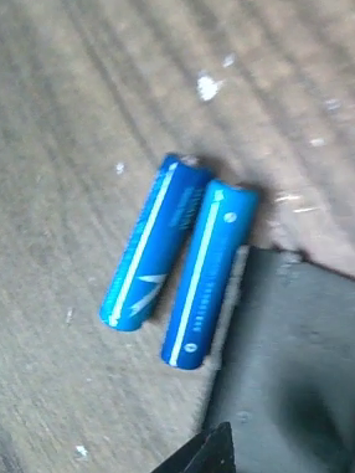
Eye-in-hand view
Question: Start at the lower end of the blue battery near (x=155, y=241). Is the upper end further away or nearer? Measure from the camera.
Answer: nearer

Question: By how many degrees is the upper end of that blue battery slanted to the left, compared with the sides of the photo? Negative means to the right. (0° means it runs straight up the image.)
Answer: -23

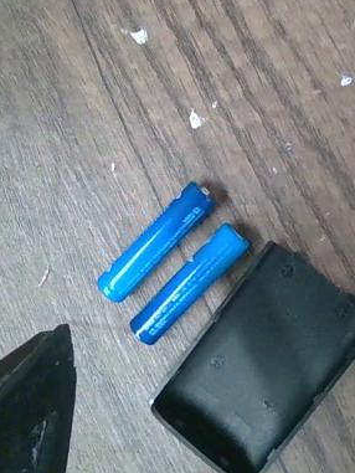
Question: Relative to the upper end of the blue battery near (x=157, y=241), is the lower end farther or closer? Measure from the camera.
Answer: farther

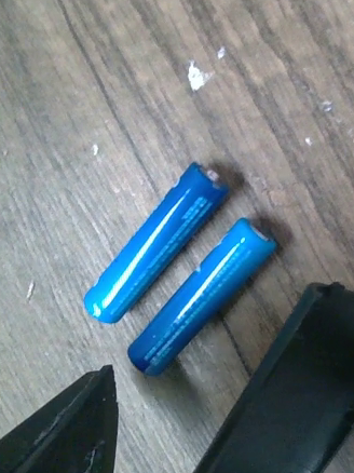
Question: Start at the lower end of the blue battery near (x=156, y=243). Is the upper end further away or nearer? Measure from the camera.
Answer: nearer

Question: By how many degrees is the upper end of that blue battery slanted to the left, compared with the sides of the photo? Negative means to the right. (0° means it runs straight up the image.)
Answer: -39

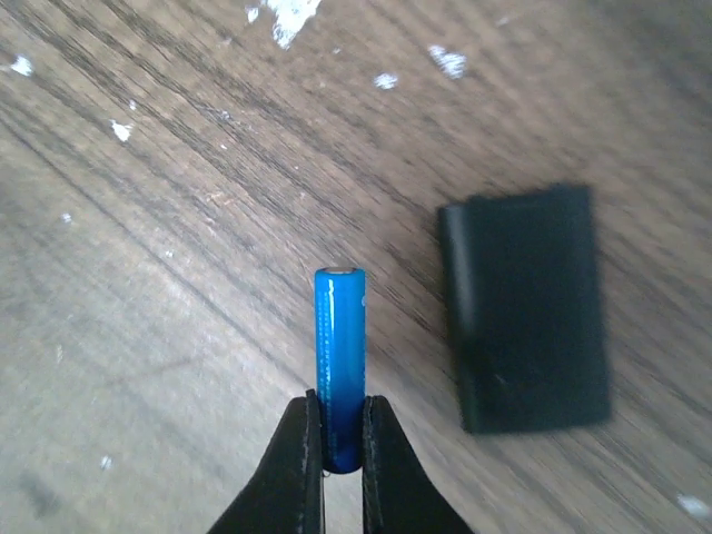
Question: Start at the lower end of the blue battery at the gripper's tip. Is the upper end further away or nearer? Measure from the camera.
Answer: nearer

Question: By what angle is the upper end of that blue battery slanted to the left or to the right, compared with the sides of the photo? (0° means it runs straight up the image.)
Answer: 2 degrees to the left

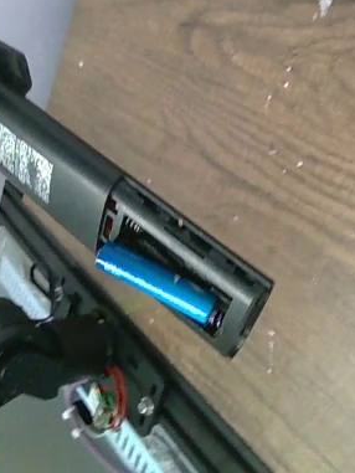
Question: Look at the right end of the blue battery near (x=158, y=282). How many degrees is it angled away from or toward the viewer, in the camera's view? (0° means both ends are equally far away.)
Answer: 14 degrees toward the viewer

